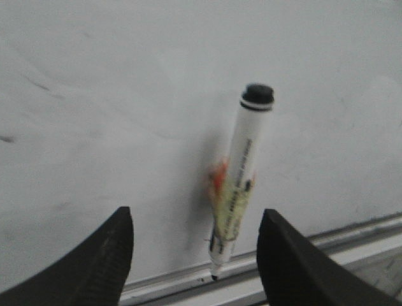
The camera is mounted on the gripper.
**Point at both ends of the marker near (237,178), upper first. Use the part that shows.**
(260,84) and (213,280)

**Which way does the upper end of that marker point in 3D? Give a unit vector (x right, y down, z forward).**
(0.13, -0.83, -0.54)

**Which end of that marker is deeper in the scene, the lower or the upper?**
The lower end

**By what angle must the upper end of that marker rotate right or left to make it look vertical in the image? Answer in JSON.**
{"turn": "left", "degrees": 13}

